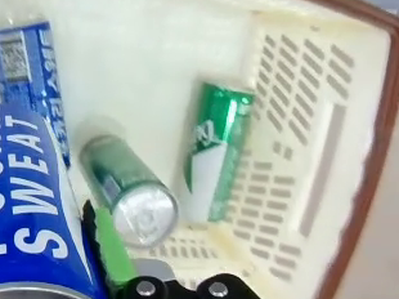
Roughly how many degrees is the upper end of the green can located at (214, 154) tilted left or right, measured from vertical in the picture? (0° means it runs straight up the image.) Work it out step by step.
Ends: upper (227, 83); lower (197, 223)
Result: Right by 12 degrees.
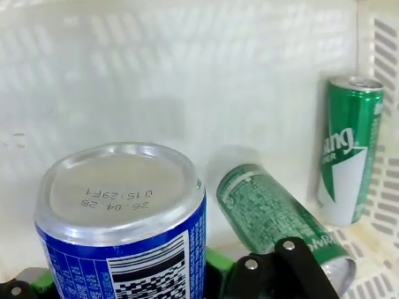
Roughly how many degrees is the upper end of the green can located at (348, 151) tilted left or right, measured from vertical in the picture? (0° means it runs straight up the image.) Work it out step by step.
Ends: upper (356, 76); lower (333, 224)
Result: Right by 9 degrees.
